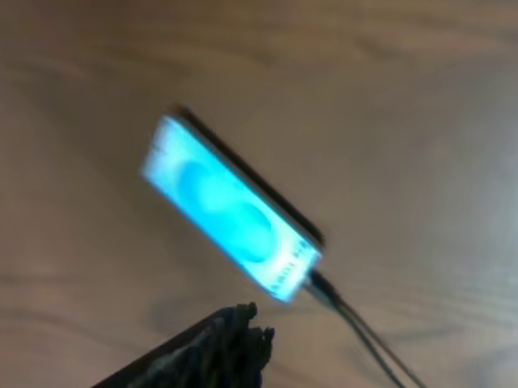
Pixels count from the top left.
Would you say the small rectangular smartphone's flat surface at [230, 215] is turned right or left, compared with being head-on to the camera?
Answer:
Left
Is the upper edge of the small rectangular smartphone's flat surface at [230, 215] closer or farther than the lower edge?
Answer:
Closer
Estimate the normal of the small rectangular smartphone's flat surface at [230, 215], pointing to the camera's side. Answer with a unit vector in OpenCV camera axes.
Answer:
[-0.67, 0.38, -0.63]
